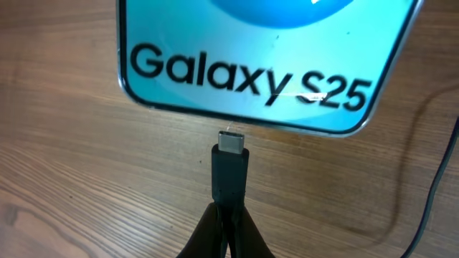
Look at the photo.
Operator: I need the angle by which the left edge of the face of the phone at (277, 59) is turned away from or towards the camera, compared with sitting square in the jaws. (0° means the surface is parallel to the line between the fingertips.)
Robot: 1 degree away from the camera
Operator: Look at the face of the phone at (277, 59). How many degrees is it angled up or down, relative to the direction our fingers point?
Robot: 5 degrees up
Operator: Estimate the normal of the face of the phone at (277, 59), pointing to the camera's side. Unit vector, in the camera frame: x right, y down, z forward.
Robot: x=-0.01, y=0.33, z=-0.94
